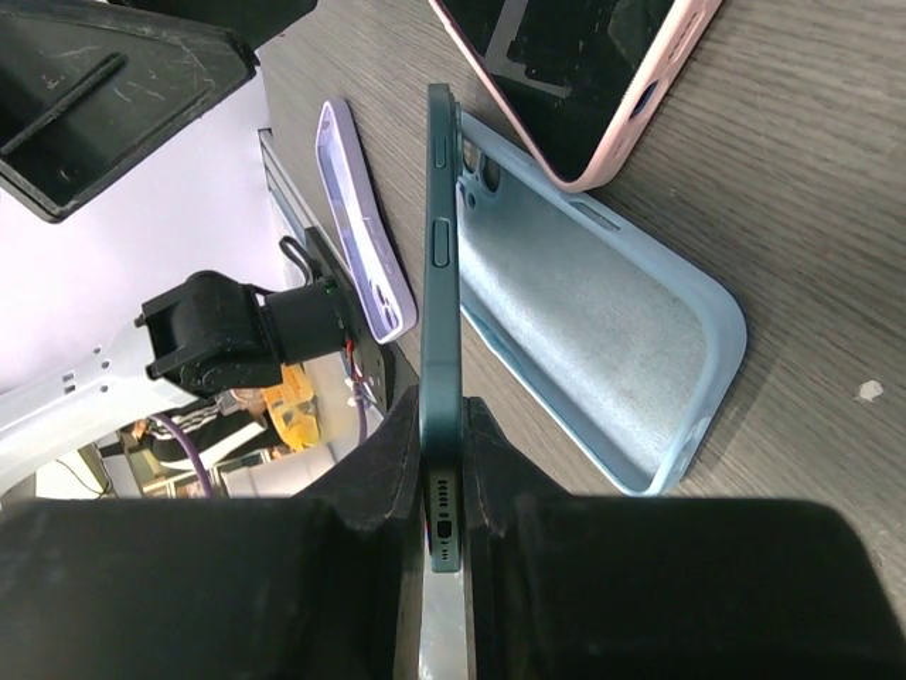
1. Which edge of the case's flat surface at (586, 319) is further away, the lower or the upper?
lower
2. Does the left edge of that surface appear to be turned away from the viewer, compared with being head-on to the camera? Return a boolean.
true
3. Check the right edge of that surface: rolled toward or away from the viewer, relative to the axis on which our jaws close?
toward
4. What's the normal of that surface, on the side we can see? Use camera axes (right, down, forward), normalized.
[-0.88, 0.27, -0.38]
